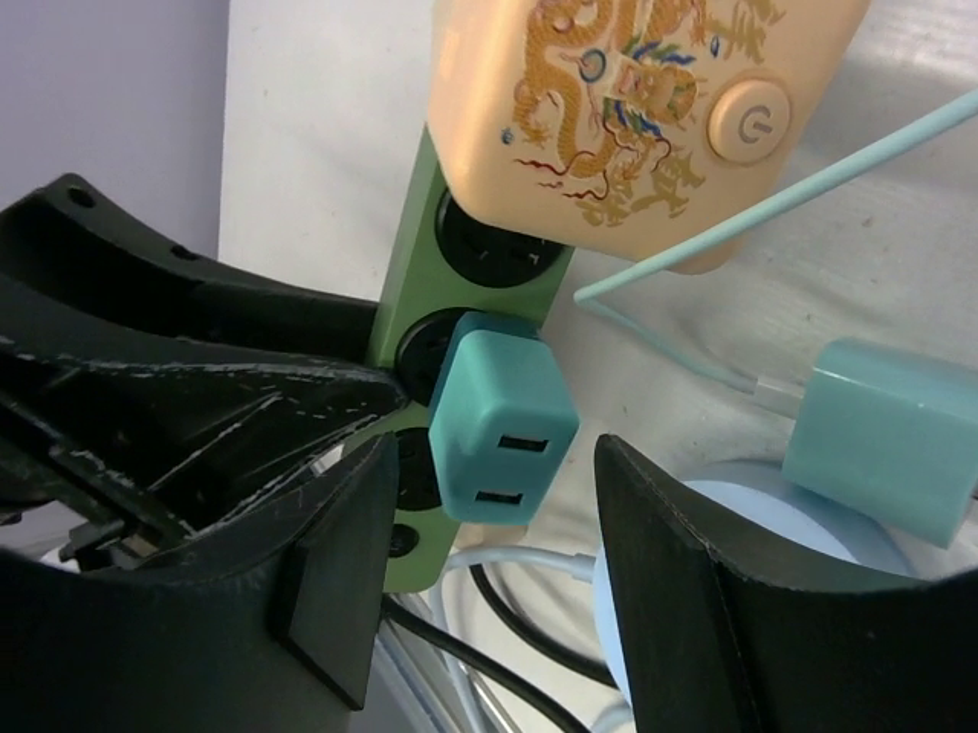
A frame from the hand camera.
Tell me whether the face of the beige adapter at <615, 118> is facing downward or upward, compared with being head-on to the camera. downward
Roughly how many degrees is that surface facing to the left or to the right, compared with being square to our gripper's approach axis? to the right by 3°
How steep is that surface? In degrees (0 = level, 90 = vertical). 54°
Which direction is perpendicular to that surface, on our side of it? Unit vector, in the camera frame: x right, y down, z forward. x=0.03, y=0.58, z=-0.81
